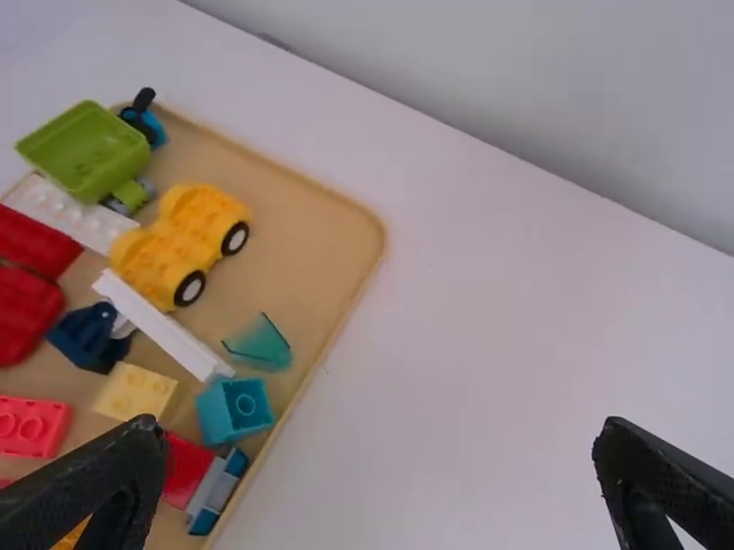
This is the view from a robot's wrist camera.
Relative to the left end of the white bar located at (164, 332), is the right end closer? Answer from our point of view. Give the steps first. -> Ends: right (226, 383); left (96, 277)
Axis, left to right (right, down, forward): x=0.80, y=0.57, z=-0.17
Result: Yes
